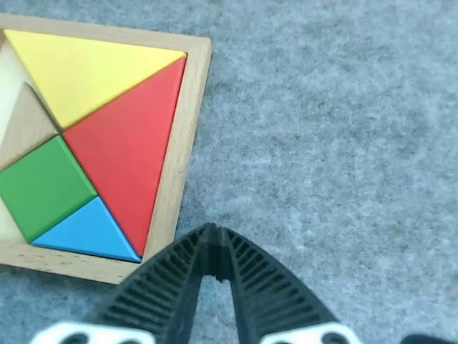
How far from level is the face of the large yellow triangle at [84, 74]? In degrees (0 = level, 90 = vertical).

1°

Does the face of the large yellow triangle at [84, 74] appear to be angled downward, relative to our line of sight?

no

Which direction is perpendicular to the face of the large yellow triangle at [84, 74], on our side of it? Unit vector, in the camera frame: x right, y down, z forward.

x=-0.04, y=-0.27, z=-0.96

